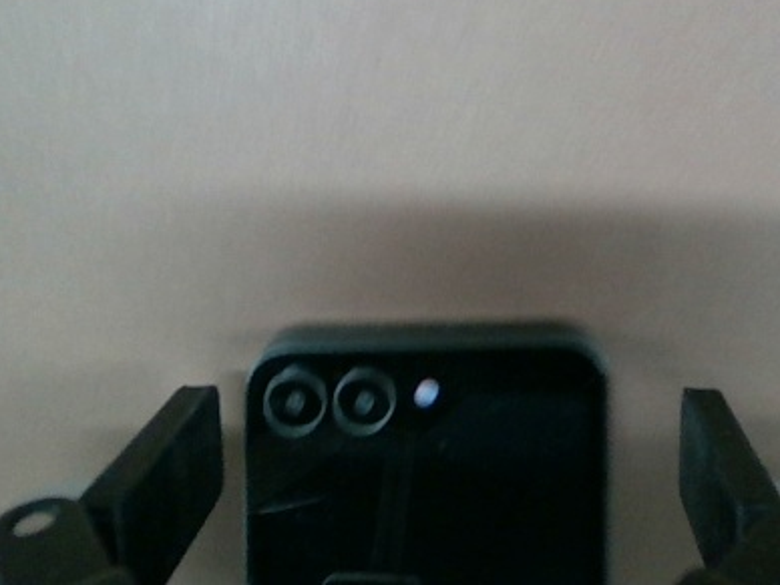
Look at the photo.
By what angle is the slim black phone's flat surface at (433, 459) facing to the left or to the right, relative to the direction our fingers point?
right by 7 deg

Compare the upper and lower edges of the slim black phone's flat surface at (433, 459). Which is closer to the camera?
upper

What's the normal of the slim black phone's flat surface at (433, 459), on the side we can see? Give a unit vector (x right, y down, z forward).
[-0.01, 0.21, -0.98]

